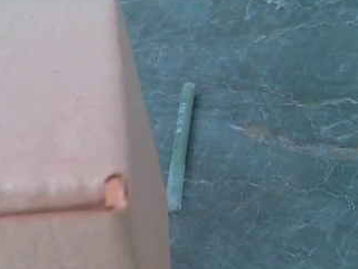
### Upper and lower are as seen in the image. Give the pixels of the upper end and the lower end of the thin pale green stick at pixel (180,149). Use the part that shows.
(189,82) and (171,212)

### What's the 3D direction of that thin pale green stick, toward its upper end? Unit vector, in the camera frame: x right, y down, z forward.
x=0.10, y=-0.81, z=0.58

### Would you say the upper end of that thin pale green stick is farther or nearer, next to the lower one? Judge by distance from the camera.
farther

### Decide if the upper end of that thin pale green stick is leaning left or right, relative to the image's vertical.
right

